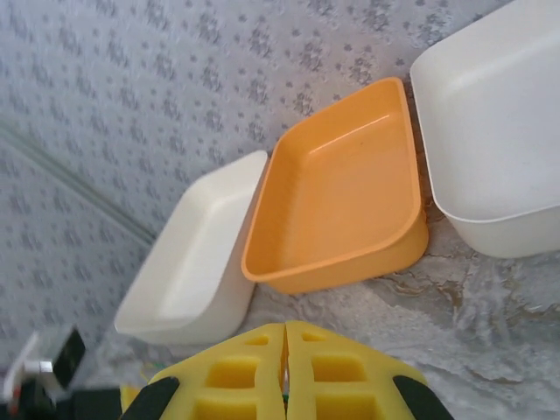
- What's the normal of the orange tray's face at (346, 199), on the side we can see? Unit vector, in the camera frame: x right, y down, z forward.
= [-0.59, -0.61, -0.53]
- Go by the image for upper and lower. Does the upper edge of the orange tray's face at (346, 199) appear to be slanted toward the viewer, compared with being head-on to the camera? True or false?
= false
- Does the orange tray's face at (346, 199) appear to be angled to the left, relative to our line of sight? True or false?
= true
